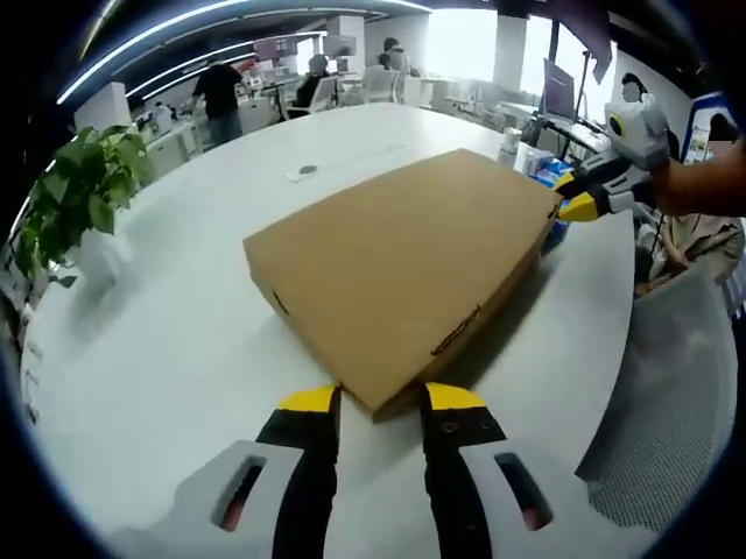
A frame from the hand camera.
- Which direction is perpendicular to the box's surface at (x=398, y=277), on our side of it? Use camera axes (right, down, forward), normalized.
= x=-0.02, y=-0.63, z=-0.77
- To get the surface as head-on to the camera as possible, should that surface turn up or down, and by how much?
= turn it down by 40°
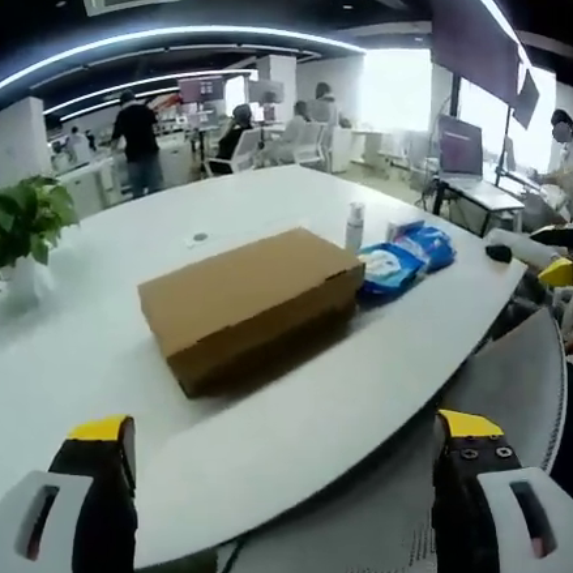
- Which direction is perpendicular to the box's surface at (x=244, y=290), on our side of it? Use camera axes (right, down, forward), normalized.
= x=-0.02, y=-0.80, z=-0.60
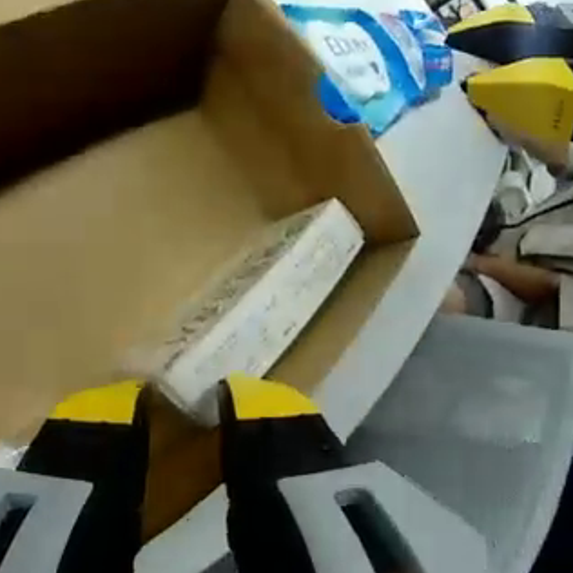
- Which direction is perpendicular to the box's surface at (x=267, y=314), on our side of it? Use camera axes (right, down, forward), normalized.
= x=0.60, y=-0.14, z=-0.79
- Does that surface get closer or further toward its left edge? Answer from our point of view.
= closer
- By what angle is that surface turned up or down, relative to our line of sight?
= up by 5°
